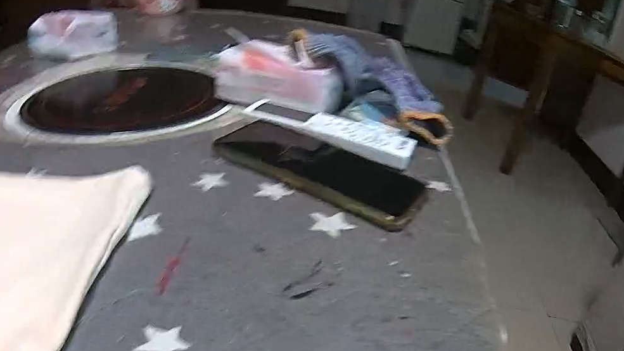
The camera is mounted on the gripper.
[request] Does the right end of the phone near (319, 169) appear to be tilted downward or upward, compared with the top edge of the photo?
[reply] Down.
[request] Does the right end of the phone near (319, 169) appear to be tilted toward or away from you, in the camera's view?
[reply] Toward.
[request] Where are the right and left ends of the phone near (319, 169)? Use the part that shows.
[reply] (418, 214) and (218, 129)
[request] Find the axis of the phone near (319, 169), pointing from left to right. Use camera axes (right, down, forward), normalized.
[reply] x=0.85, y=0.37, z=-0.38
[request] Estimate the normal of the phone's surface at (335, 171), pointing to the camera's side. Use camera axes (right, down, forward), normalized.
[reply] x=0.15, y=-0.86, z=-0.50
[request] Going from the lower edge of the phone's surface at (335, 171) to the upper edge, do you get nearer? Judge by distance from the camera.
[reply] No.
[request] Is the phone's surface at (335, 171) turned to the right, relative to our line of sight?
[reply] Yes.
